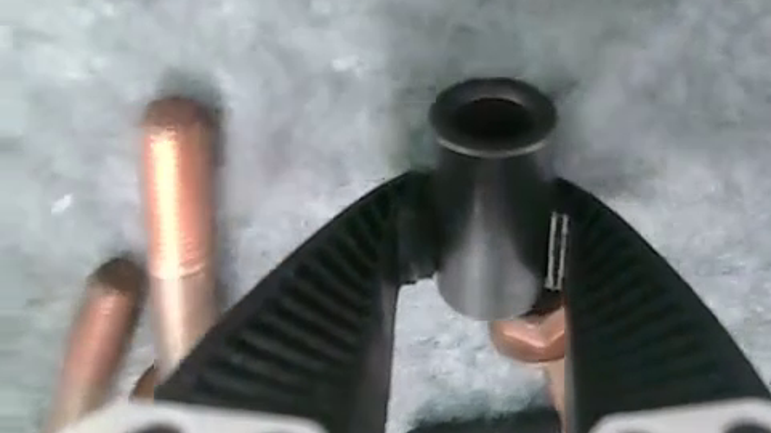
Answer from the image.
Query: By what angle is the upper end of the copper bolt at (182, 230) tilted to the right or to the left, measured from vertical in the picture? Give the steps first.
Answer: Ends: upper (176, 98); lower (189, 369)
Result: Left by 3°
